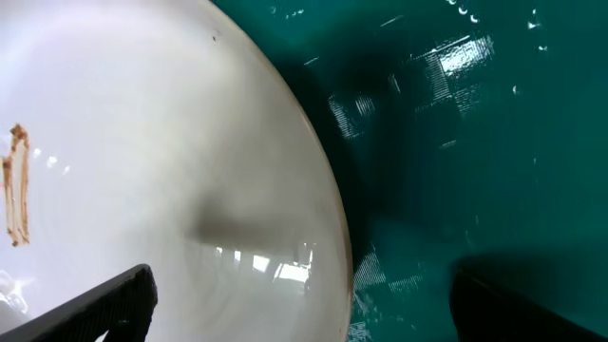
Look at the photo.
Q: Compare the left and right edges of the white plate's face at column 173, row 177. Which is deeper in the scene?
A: the left edge
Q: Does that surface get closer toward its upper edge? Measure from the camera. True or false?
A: true
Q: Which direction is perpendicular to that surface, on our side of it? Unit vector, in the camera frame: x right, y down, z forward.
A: x=-0.25, y=0.21, z=-0.95
